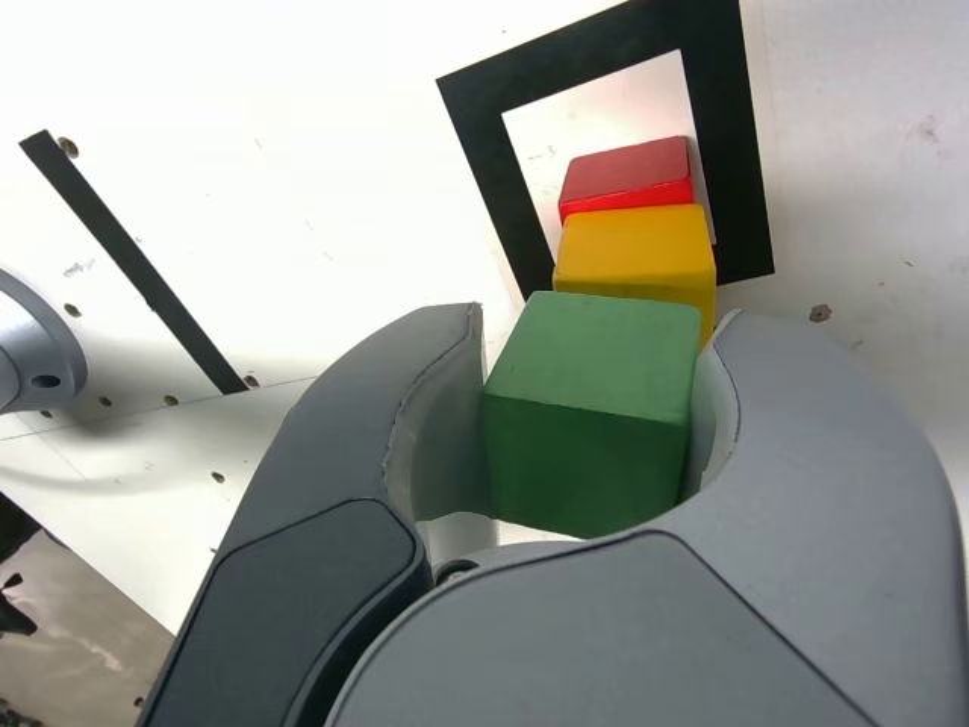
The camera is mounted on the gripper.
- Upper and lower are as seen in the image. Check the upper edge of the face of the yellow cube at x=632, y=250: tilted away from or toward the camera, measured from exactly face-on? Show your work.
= Normal (right, down, forward): [-0.22, -0.76, -0.61]
Result: Away from the camera
